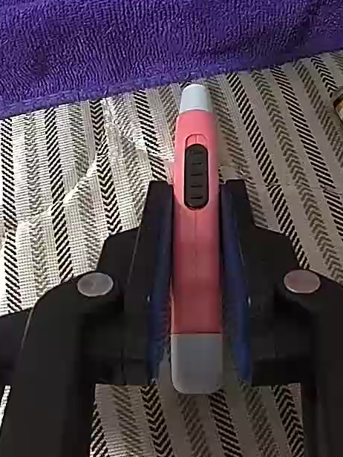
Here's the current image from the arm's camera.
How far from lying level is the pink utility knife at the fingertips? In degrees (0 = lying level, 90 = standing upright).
3 deg

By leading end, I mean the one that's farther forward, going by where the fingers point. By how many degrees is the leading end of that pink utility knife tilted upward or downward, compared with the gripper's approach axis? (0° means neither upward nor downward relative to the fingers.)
40 deg up

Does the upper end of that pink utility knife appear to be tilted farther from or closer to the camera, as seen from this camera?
farther

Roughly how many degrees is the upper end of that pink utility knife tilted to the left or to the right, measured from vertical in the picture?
0 deg

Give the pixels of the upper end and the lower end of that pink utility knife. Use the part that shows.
(x=197, y=83) and (x=195, y=393)

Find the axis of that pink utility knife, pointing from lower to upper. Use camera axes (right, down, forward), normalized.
x=0.03, y=-0.96, z=0.27

